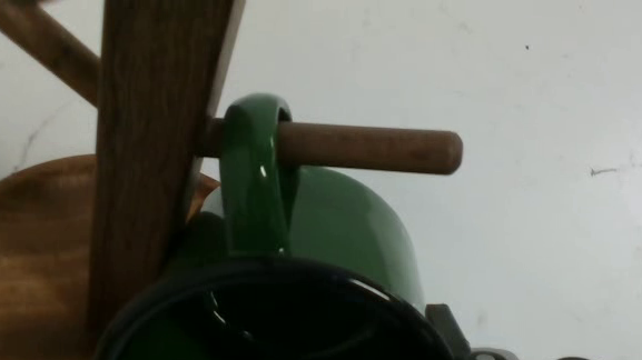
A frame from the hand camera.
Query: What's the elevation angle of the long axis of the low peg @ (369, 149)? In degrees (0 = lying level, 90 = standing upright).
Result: 28 degrees
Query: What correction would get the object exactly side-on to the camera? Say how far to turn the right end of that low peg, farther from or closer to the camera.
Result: turn it farther from the camera by 8 degrees
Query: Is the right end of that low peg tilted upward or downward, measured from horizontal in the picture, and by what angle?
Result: down by 4 degrees
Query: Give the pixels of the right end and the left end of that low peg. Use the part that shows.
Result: (462, 155) and (278, 143)
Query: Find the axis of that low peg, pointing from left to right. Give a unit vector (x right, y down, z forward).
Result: (0.98, 0.07, -0.21)
